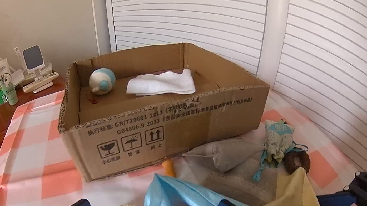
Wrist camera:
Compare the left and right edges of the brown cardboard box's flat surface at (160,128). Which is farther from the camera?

right

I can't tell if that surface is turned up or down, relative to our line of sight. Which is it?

down

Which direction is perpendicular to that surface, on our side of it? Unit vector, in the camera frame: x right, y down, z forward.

[0.45, 0.47, -0.76]

